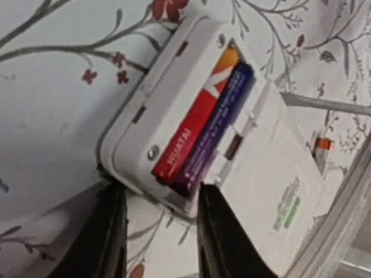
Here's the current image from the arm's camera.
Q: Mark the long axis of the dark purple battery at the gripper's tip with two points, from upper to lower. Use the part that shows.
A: x=250, y=65 and x=179, y=193
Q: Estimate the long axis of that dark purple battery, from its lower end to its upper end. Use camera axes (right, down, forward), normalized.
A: (0.49, -0.83, 0.28)
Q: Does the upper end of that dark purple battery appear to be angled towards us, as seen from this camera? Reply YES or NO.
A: NO
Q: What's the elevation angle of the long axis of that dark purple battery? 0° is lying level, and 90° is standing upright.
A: 1°.
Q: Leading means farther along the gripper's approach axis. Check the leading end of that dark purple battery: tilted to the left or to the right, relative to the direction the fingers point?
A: Right.
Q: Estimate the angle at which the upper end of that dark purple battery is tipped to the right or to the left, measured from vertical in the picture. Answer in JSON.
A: {"direction": "right", "degrees": 29}
